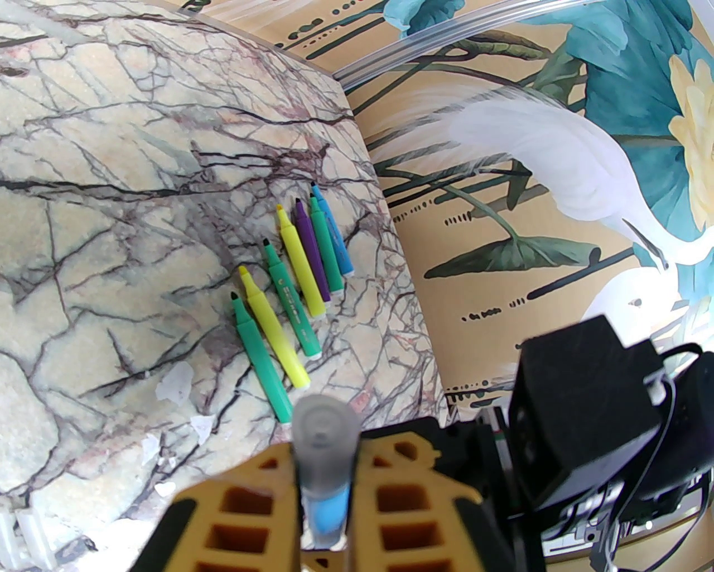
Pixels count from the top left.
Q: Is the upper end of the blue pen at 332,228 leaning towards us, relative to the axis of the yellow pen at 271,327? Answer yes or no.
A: no
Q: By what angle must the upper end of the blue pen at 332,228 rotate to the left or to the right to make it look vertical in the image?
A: turn it 20° to the right
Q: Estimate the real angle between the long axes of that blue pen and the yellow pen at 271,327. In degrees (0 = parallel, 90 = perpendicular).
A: 10°
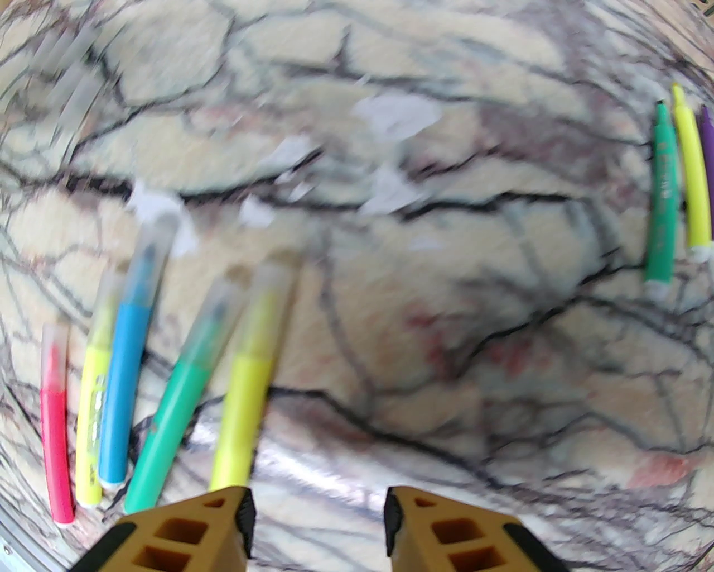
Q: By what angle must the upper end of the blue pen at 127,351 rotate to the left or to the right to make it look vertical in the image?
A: turn it 11° to the left
